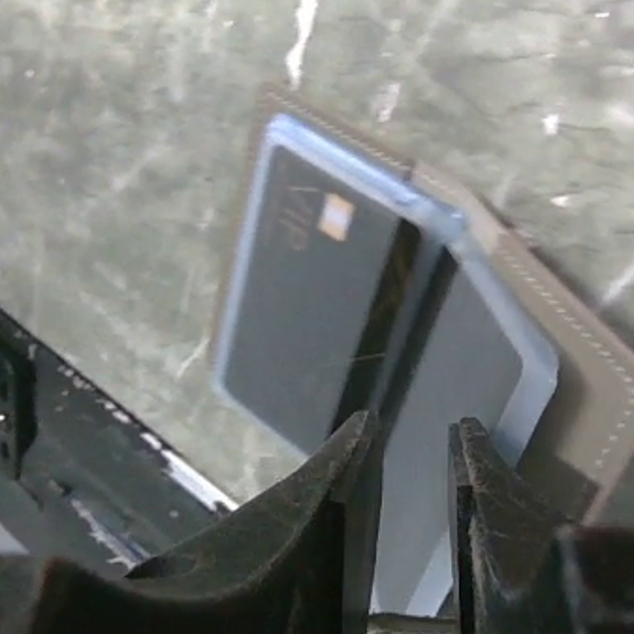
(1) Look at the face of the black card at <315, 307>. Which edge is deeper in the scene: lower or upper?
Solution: the lower edge
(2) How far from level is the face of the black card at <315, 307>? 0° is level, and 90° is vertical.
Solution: 1 degree
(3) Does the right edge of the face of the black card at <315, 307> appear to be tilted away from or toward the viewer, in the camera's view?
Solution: toward the viewer
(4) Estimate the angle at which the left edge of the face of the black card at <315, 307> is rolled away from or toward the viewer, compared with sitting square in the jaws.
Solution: 36 degrees away from the viewer
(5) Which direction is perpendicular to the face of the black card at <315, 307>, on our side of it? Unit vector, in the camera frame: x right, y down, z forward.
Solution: [-0.71, 0.19, -0.68]
